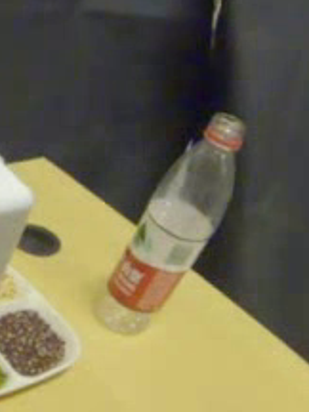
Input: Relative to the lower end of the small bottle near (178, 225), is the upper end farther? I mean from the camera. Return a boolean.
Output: false
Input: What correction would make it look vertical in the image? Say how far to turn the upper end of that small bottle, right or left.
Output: turn it left by 30°
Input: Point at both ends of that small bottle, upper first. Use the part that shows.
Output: (232, 115) and (110, 329)
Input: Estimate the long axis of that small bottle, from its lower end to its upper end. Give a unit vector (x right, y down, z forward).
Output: [0.41, -0.83, -0.38]
